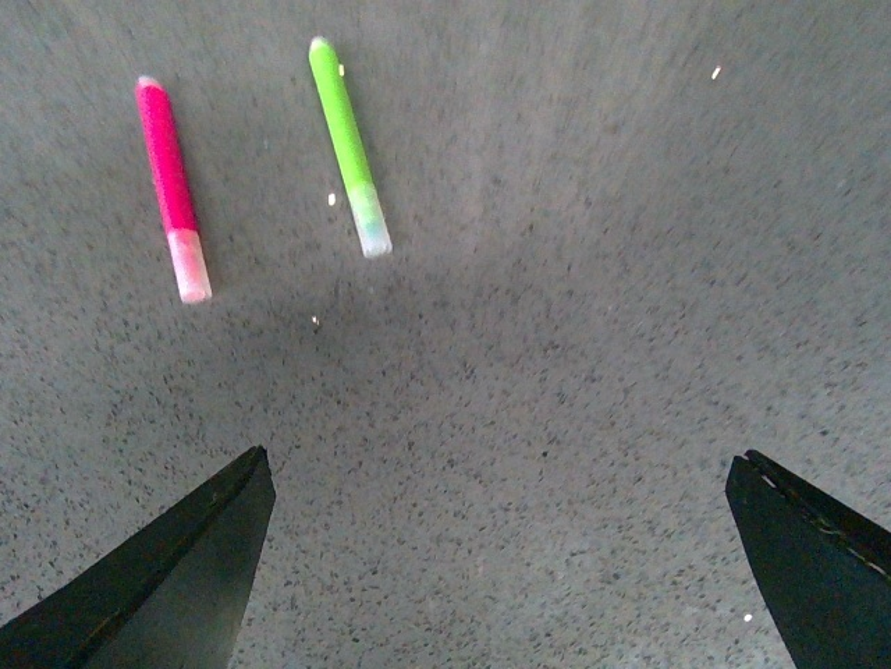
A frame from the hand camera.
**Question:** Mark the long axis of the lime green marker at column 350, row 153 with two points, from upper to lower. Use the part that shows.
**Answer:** column 315, row 37 and column 381, row 255

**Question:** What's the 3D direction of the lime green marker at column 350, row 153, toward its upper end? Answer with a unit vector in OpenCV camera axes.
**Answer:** x=-0.30, y=-0.92, z=0.25

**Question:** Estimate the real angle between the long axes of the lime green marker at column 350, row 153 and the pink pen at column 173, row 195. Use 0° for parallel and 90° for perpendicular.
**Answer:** 1 deg

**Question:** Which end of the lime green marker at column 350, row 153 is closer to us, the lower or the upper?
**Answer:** lower

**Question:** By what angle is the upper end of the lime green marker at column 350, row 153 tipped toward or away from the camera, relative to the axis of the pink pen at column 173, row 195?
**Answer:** 0 deg

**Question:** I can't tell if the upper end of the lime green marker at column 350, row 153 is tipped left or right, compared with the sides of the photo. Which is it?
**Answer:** left

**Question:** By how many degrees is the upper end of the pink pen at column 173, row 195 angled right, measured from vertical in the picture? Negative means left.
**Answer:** -12

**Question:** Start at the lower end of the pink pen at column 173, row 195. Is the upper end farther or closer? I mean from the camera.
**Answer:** farther

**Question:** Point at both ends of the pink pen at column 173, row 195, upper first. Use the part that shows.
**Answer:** column 147, row 77 and column 197, row 302

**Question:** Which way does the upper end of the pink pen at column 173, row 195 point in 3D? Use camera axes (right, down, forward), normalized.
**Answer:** x=-0.31, y=-0.92, z=0.25

